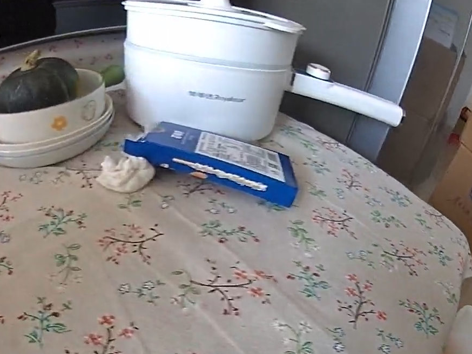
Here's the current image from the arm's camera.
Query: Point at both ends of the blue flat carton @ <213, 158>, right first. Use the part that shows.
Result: <300, 187> and <123, 135>
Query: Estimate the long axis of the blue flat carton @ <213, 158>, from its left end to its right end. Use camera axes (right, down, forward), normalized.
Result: [0.95, 0.29, 0.12]
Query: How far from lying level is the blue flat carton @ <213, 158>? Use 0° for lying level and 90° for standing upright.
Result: 7 degrees
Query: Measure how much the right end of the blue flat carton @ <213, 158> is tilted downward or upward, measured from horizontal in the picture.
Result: Downward by 16 degrees
